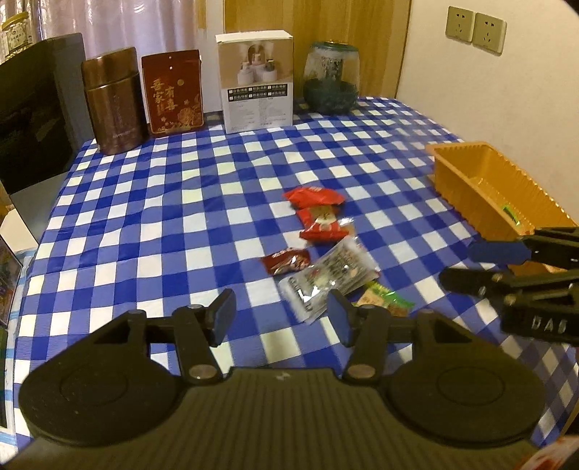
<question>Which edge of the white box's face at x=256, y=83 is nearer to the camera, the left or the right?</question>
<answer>left</answer>
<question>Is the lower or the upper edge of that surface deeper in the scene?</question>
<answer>lower</answer>
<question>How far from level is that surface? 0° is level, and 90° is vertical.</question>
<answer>90 deg</answer>
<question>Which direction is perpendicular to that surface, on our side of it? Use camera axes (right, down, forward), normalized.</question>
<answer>[0.27, 0.71, -0.65]</answer>
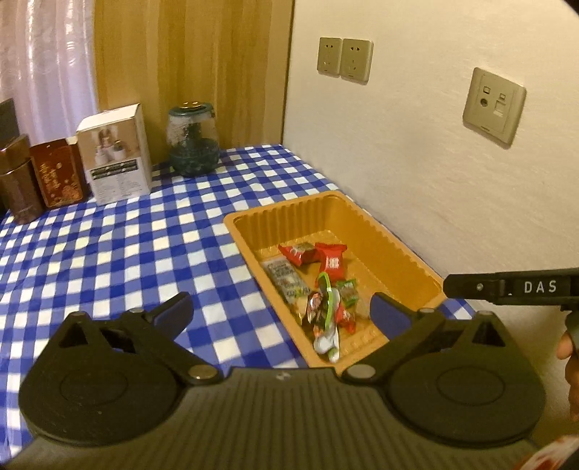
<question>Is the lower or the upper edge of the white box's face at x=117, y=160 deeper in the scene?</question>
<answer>lower</answer>
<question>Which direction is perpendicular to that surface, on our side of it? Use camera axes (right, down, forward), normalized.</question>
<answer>[0.39, 0.61, -0.69]</answer>
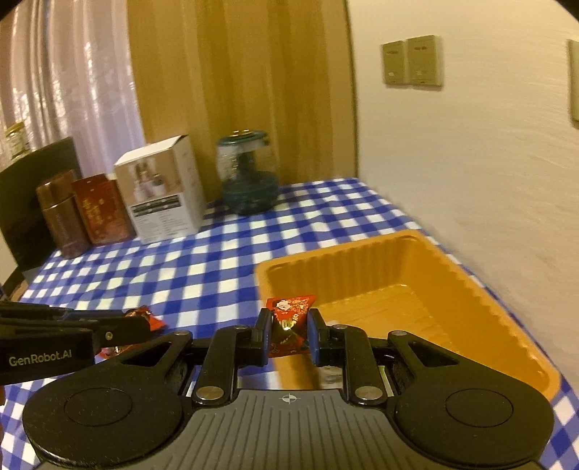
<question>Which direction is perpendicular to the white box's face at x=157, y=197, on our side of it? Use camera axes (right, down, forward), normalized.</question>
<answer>[0.11, 0.50, -0.86]</answer>
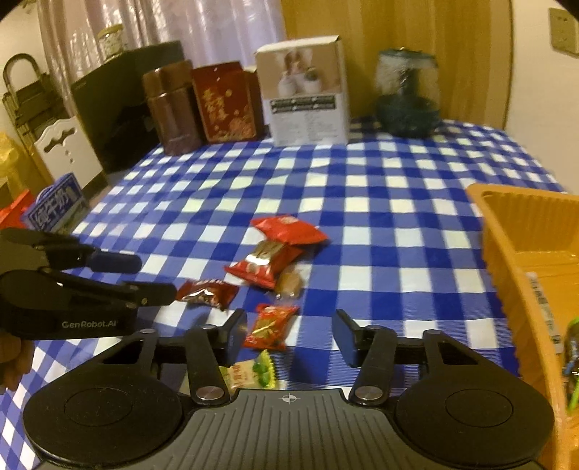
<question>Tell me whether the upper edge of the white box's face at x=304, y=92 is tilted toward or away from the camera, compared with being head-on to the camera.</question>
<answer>toward</answer>
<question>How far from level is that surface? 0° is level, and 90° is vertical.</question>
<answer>90 deg</answer>
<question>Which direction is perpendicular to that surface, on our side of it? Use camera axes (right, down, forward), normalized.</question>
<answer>[-0.24, 0.67, -0.71]</answer>
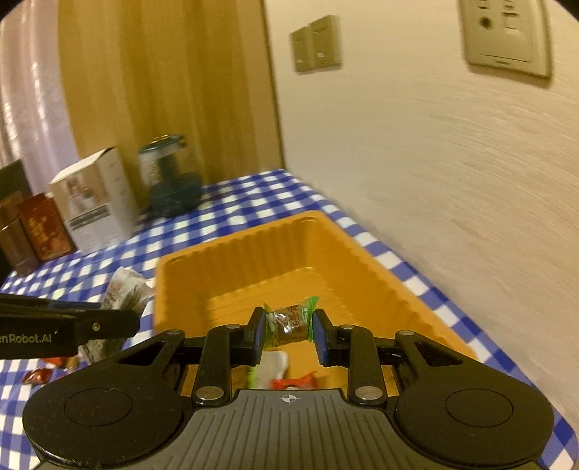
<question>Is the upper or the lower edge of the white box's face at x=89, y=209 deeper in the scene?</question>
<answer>lower</answer>
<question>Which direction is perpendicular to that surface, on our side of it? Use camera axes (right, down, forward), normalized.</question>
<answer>[0.27, 0.48, -0.83]</answer>
